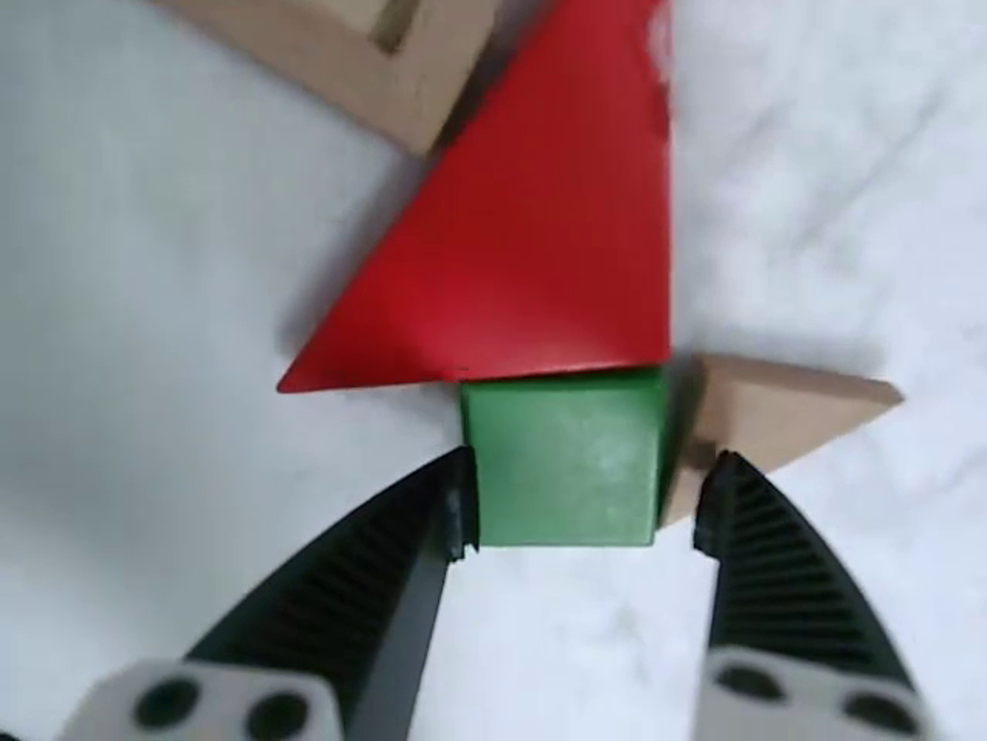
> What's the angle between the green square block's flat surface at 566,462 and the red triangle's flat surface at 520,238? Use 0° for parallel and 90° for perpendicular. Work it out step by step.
Normal (right, down, forward): (-0.05, 0.42, -0.90)
Other normal: (-0.06, 0.44, -0.90)
Result: 1°
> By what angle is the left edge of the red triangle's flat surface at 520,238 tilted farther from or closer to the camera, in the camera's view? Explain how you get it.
Normal (right, down, forward): (-0.06, 0.44, -0.90)
Result: farther by 1°
